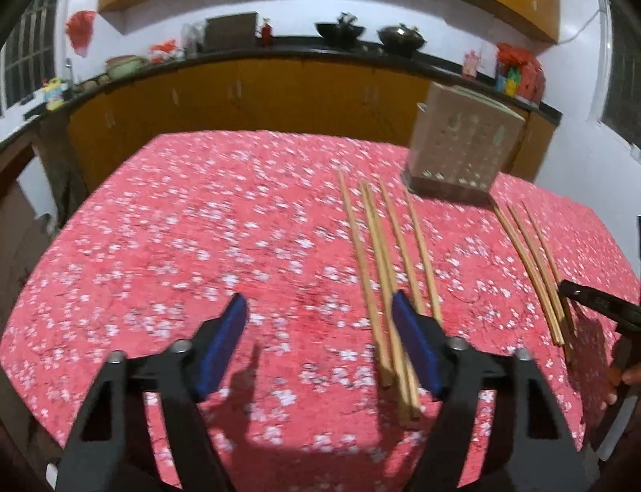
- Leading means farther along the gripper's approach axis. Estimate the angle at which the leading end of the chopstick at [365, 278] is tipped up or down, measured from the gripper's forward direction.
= Up by 28 deg
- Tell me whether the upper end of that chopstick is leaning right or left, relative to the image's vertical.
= Left
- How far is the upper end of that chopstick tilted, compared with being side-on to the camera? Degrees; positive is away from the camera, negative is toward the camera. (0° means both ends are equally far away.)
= 43
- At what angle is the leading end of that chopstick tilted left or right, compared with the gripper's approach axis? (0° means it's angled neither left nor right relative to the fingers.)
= Left by 4 deg
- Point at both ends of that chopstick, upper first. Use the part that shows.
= [338, 169] and [388, 387]
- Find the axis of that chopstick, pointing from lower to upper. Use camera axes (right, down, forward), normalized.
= x=-0.07, y=-0.73, z=0.68
